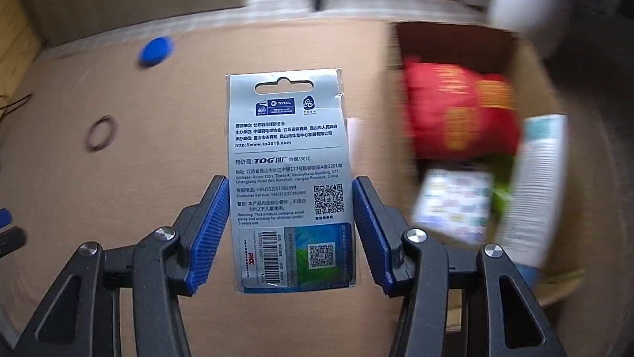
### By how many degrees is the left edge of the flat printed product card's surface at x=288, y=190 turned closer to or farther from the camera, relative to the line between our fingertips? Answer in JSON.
{"direction": "farther", "degrees": 2}

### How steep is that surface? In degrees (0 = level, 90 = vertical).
17°

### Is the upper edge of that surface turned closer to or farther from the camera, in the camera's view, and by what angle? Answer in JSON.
{"direction": "farther", "degrees": 2}

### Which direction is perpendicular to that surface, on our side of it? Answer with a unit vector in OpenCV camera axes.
[0.07, -0.08, -0.99]

